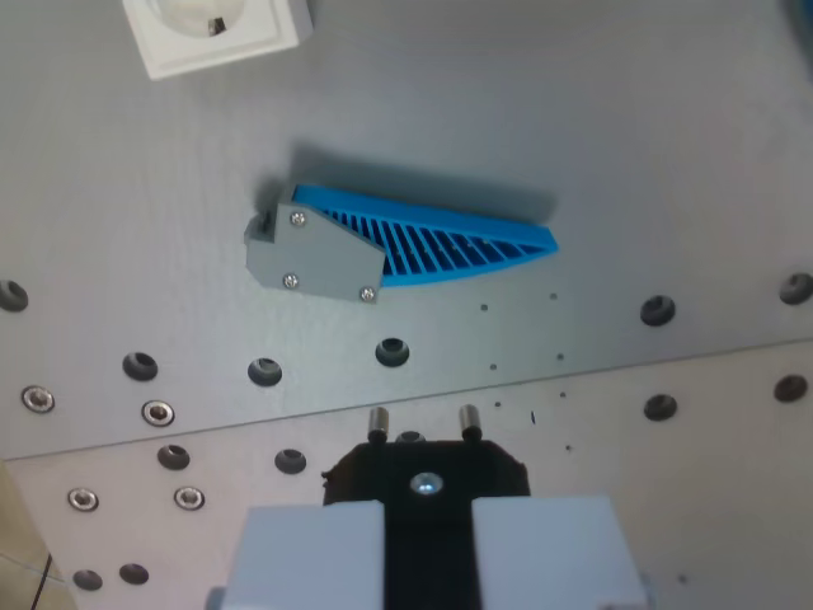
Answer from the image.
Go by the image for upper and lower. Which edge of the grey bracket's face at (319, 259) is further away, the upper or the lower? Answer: Lower
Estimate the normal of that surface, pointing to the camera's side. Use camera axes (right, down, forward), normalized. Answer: (0.03, 0.42, -0.91)
